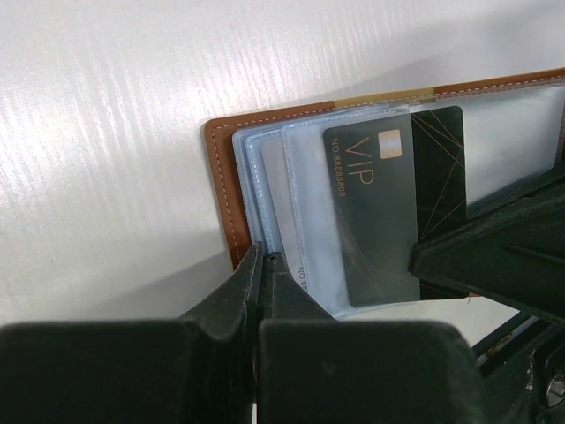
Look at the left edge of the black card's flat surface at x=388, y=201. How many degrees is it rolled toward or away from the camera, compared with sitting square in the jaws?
3 deg away from the camera

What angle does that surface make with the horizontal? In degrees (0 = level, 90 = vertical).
31 deg

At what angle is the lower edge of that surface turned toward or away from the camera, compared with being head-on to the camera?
16 deg away from the camera

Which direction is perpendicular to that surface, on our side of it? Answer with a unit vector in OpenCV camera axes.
x=-0.06, y=0.29, z=-0.95

